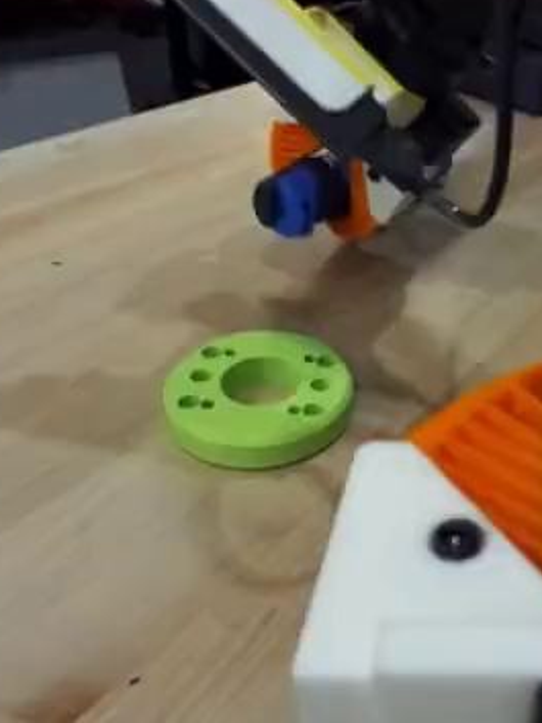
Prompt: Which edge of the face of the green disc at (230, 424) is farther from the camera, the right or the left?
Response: left

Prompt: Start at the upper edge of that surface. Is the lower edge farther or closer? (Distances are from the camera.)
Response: closer

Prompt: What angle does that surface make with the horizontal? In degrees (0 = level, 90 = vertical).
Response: 1°

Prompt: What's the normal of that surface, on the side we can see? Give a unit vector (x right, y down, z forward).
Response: (-0.07, -0.77, -0.64)

